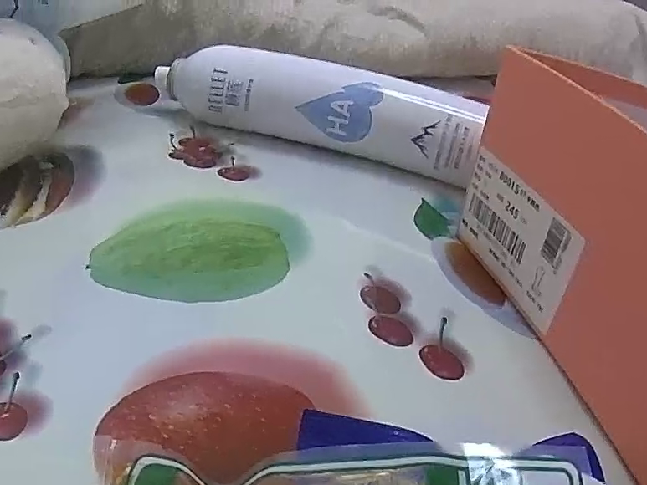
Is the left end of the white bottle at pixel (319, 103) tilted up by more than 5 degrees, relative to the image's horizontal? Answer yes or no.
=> Yes.
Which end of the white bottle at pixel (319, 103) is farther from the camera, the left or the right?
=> The left end.
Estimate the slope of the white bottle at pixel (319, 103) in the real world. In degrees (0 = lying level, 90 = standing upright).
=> 0 degrees.
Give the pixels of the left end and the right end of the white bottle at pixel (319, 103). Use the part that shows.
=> (155, 75) and (479, 150)
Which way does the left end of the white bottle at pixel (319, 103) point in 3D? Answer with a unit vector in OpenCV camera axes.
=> [-0.95, -0.28, 0.15]
